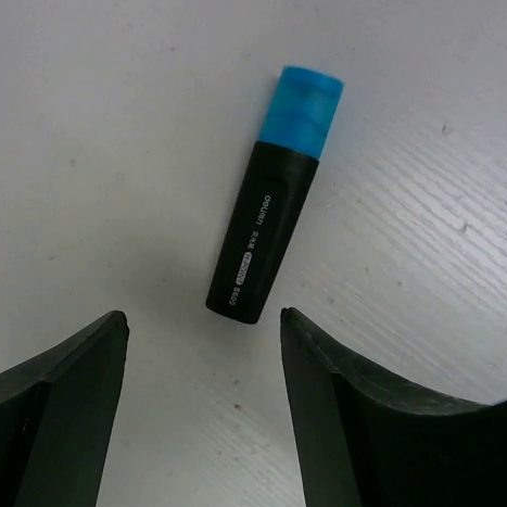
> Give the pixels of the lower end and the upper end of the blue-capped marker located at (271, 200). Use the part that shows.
(228, 317) and (317, 72)
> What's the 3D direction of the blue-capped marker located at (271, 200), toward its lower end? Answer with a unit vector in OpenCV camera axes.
x=-0.34, y=0.94, z=0.07
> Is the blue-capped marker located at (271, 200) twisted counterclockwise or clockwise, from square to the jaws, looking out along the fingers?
clockwise
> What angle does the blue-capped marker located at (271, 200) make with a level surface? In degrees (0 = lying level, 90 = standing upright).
2 deg
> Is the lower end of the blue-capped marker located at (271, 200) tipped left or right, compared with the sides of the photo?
left
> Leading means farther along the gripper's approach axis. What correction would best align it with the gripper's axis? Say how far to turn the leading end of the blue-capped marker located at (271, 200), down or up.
turn it down by 47 deg
